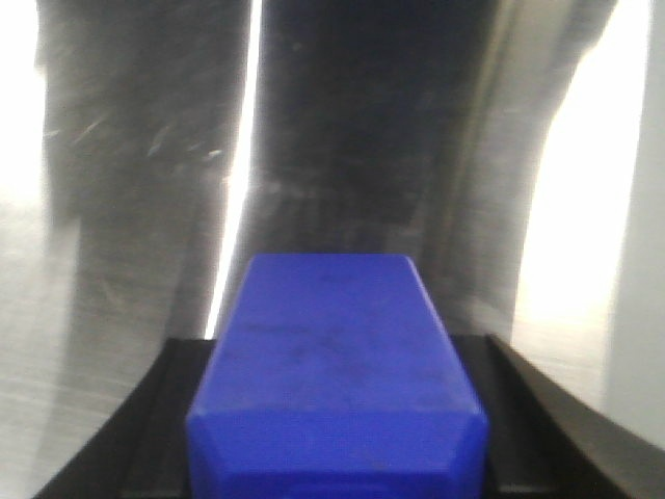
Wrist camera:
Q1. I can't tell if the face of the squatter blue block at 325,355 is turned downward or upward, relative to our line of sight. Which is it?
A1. up

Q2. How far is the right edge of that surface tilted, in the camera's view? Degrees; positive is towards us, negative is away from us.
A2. 3

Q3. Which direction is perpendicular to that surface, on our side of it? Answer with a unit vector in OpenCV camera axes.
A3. (-0.02, -0.92, -0.39)

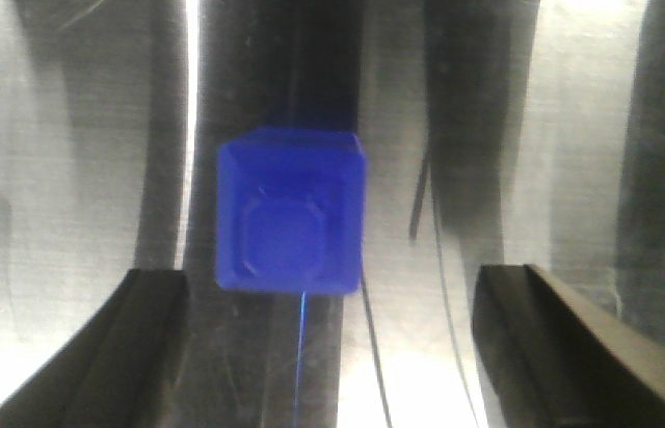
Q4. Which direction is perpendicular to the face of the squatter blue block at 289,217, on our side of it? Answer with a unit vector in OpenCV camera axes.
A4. (0.02, 0.29, -0.96)

